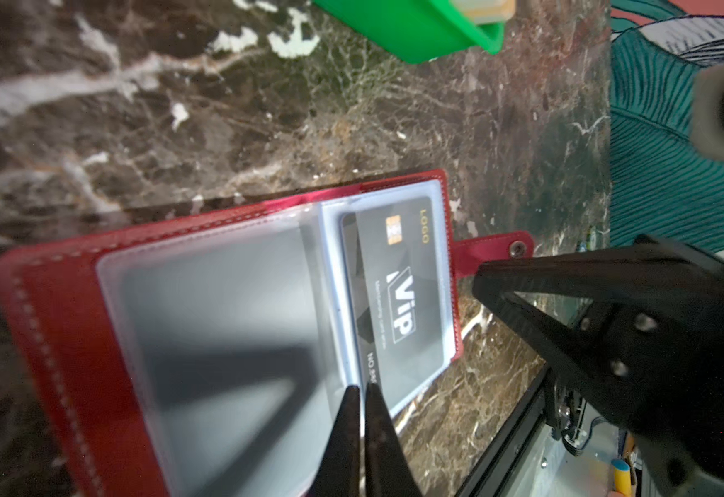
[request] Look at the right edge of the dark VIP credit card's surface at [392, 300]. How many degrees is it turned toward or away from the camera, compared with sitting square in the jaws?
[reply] Away from the camera by 38°.
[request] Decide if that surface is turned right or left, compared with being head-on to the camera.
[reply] Right.
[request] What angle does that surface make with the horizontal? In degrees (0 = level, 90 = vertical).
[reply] 1°.
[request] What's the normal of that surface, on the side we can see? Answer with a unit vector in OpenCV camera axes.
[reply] x=0.63, y=0.06, z=-0.78
